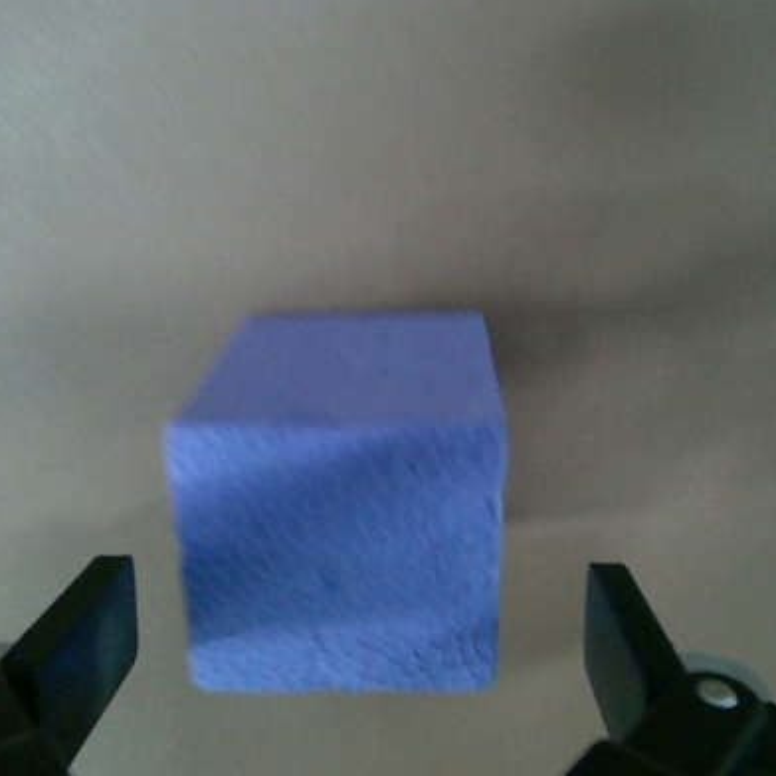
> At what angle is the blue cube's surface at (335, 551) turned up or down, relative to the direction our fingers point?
12 degrees down.
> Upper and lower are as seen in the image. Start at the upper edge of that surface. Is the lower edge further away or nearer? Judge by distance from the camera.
Further away.
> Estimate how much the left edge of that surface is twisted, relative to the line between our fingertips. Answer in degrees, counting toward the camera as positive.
-1
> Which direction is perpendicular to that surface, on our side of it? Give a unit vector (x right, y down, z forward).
x=-0.04, y=0.39, z=-0.92
